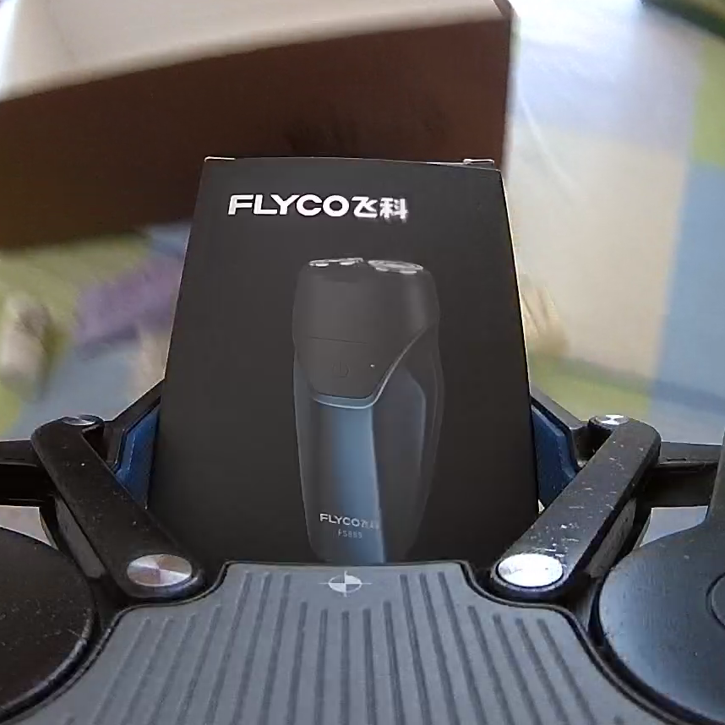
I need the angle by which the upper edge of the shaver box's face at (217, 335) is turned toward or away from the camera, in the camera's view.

22 degrees away

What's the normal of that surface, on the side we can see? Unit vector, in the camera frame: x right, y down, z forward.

[0.00, -0.33, -0.94]

